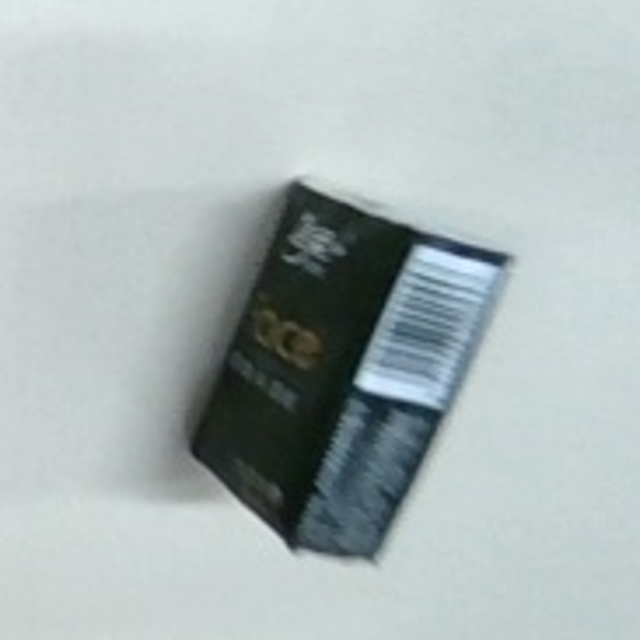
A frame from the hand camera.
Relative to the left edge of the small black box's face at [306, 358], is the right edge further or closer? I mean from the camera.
Closer
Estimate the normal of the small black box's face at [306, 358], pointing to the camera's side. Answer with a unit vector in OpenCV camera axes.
[-0.81, -0.19, -0.55]
